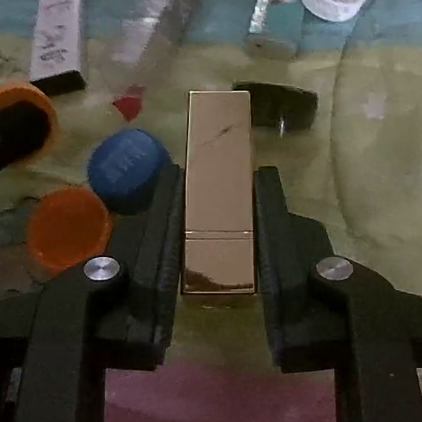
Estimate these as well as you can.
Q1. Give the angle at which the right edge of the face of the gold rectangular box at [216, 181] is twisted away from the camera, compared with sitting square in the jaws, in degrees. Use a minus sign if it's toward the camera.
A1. -1

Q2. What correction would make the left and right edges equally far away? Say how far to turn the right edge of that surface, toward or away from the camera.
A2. turn it away from the camera by 1°

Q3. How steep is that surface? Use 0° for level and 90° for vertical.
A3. 9°

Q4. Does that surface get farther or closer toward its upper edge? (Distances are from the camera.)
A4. farther

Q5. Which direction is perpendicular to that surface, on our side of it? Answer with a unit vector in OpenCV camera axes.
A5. [-0.03, -0.43, -0.90]

